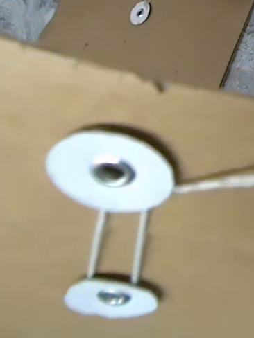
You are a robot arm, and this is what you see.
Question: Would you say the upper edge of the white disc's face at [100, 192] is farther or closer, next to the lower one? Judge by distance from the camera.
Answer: Closer

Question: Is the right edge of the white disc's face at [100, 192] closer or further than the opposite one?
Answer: Closer

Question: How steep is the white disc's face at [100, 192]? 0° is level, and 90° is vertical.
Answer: 59°

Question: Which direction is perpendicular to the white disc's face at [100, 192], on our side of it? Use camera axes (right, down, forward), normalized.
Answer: x=-0.34, y=0.81, z=-0.49

